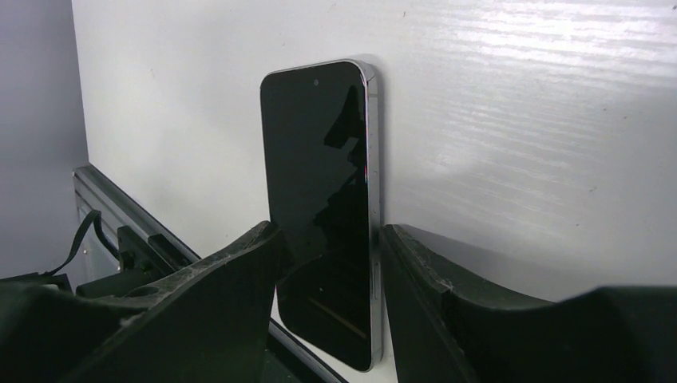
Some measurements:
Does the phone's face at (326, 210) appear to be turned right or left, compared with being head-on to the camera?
Left
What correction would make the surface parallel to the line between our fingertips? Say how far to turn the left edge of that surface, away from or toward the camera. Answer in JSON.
{"turn": "toward", "degrees": 40}
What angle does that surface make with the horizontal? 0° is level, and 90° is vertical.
2 degrees
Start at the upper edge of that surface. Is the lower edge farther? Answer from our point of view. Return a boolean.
True
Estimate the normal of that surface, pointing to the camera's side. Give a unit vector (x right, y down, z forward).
(-0.63, 0.17, -0.76)
